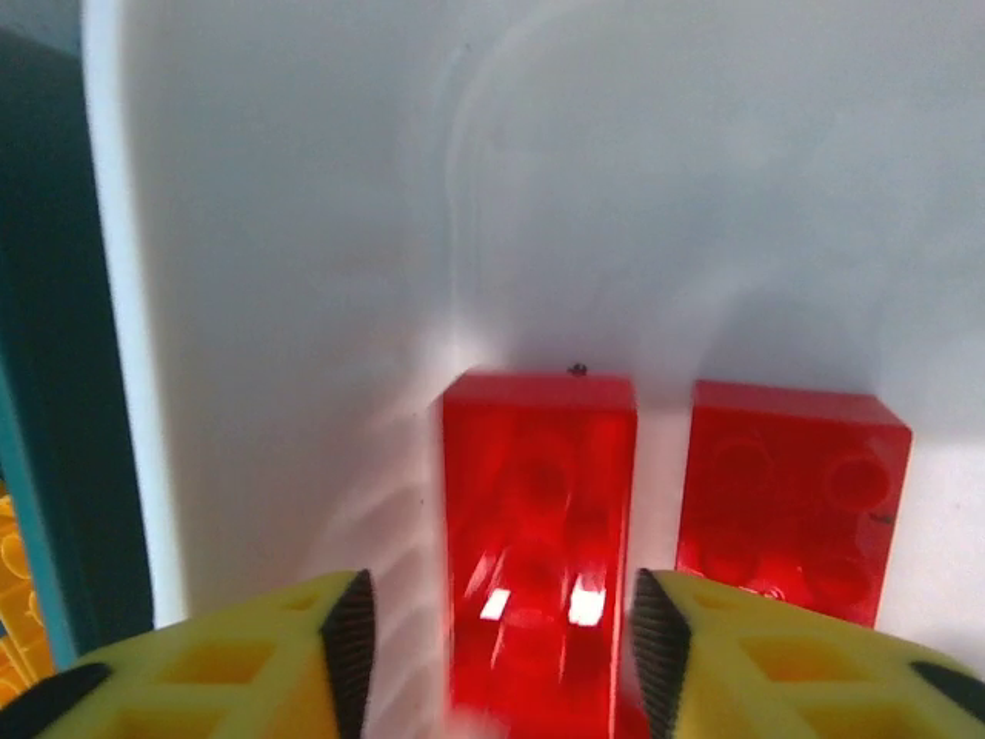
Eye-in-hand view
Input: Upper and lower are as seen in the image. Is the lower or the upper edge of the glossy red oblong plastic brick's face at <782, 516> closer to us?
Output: Upper
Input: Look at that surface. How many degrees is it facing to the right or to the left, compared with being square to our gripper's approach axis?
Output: 22° left
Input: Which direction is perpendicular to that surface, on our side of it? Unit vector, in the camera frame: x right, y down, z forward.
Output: [-0.38, 0.19, -0.90]
